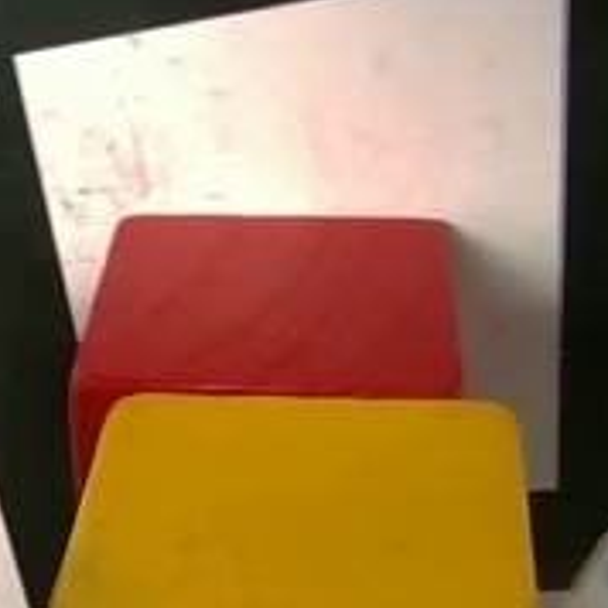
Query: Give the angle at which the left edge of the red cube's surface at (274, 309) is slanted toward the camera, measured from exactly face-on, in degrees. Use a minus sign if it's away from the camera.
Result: 4
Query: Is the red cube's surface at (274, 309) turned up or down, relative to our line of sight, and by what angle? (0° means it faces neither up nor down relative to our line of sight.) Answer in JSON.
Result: {"direction": "up", "degrees": 60}
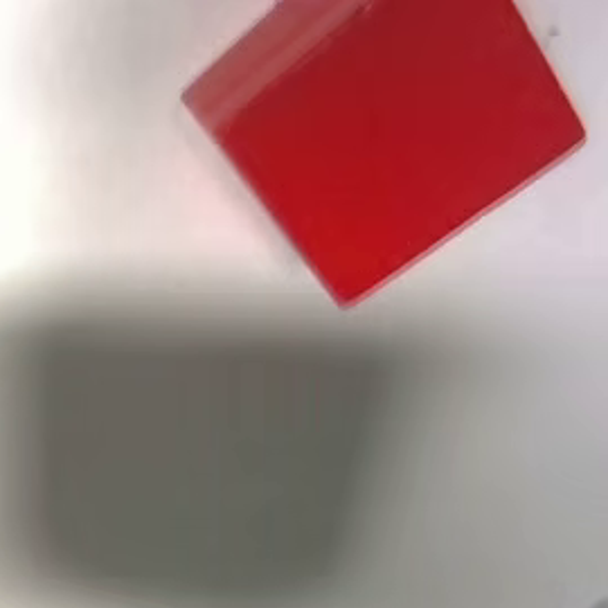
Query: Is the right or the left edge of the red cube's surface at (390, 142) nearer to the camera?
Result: The left edge.
